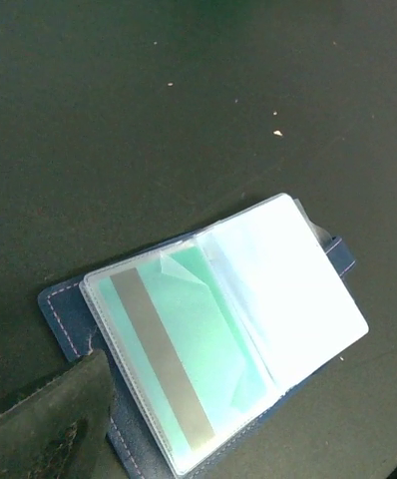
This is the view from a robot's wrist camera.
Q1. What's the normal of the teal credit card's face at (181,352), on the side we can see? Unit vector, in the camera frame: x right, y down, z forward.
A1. (0.36, -0.35, -0.86)

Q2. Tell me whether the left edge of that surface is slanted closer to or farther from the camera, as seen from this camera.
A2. Closer to the camera.

